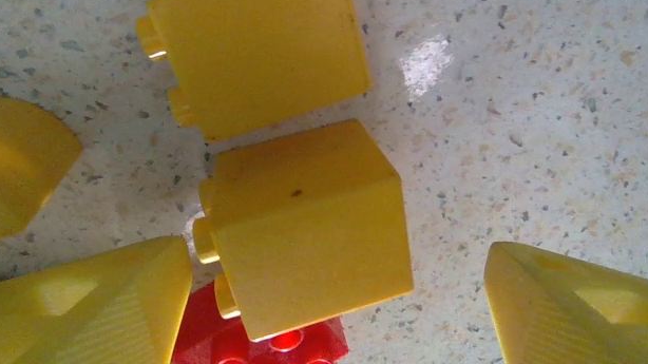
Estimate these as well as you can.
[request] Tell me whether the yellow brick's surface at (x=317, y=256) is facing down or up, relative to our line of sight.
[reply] down
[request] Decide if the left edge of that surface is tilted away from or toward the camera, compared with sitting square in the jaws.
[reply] toward
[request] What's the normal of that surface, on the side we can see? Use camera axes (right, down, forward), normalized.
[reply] [0.18, 0.49, -0.85]
